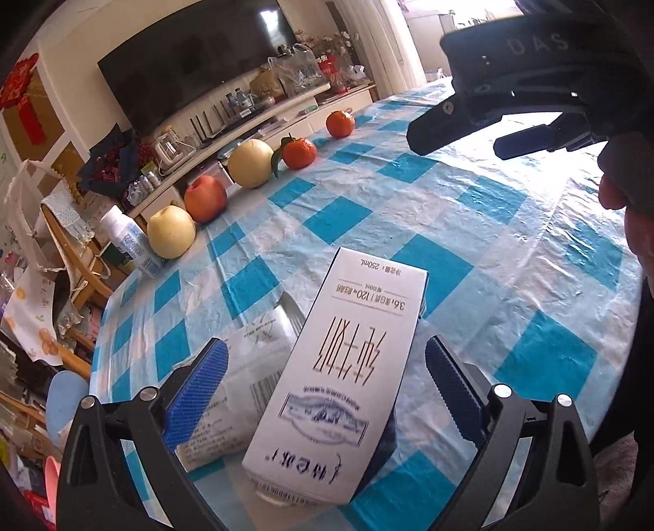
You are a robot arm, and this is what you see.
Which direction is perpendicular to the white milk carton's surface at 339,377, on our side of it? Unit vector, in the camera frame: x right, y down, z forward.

x=-0.14, y=-0.59, z=-0.80

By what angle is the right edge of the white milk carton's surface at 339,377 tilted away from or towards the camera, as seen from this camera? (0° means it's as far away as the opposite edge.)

Towards by 5 degrees

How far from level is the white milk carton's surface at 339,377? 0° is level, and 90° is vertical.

15 degrees

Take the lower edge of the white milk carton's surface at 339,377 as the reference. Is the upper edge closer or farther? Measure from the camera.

Farther

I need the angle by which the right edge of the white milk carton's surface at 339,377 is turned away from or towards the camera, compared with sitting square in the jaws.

Towards by 8 degrees

